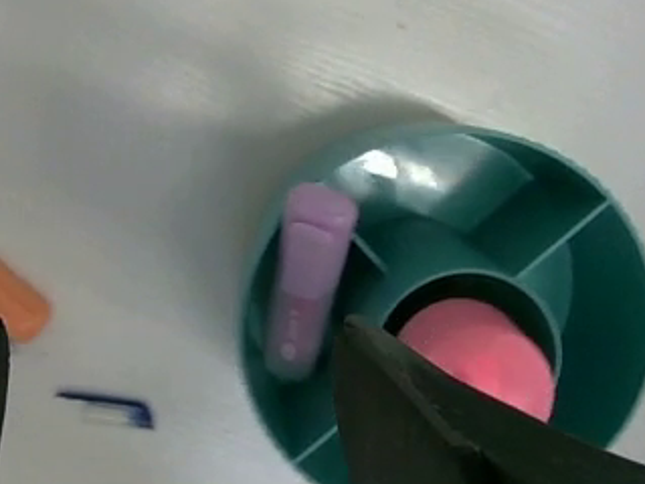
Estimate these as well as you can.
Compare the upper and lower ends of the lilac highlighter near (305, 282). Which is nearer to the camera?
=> upper
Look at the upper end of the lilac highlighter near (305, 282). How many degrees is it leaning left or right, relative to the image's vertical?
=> 12° right
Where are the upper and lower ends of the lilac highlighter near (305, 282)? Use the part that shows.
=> (325, 186) and (284, 379)
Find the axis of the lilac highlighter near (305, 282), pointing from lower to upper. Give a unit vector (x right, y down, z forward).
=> (0.14, -0.64, -0.75)
